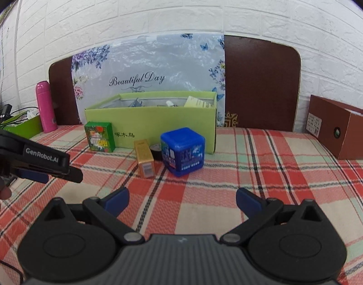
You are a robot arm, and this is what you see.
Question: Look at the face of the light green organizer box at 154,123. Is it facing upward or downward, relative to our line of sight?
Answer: down

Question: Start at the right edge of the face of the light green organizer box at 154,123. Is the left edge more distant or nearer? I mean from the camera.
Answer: more distant

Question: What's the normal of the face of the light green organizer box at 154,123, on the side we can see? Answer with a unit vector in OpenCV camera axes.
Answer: (-0.19, 0.46, -0.86)

